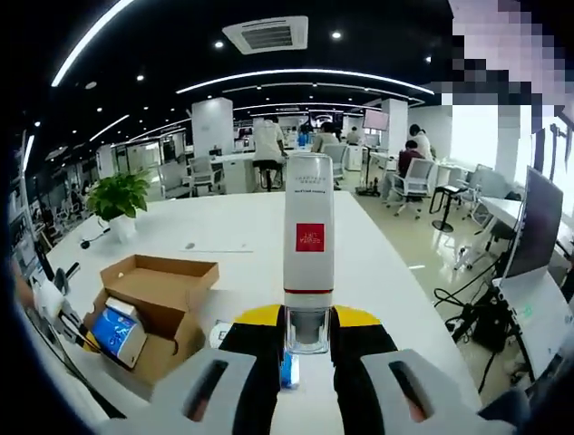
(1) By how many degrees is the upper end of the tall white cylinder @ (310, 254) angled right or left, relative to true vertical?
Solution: Right by 1 degree
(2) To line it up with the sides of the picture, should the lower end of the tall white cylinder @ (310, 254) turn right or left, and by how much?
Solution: Turn it right by 1 degree
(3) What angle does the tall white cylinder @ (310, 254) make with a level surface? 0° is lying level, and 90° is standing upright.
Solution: 55 degrees
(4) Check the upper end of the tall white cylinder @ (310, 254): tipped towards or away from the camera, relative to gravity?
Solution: Away from the camera
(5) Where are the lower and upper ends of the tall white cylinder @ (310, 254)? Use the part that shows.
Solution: (307, 353) and (311, 153)
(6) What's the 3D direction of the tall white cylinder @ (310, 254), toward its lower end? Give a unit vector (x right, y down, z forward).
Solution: [-0.03, 0.98, -0.17]
